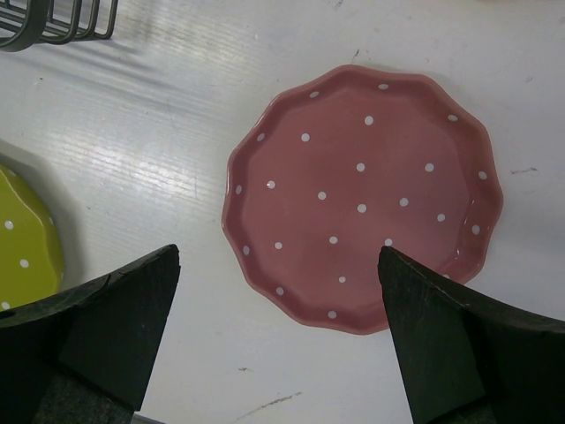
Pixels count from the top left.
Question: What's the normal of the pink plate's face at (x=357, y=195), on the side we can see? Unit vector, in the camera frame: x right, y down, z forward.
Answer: x=-0.08, y=0.27, z=-0.96

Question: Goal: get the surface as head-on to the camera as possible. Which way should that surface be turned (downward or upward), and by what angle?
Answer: Turn it up by 13°

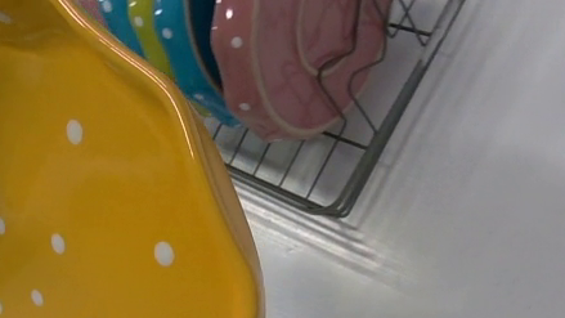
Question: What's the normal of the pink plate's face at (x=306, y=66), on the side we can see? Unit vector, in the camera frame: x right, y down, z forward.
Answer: x=0.76, y=0.29, z=-0.58

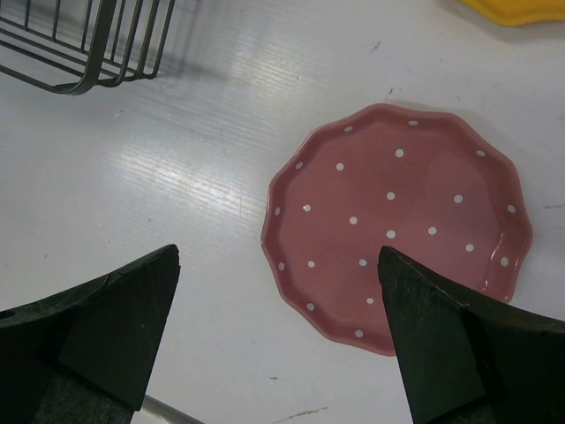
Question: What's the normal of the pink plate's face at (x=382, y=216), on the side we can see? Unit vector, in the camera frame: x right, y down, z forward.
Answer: x=-0.23, y=0.21, z=-0.95

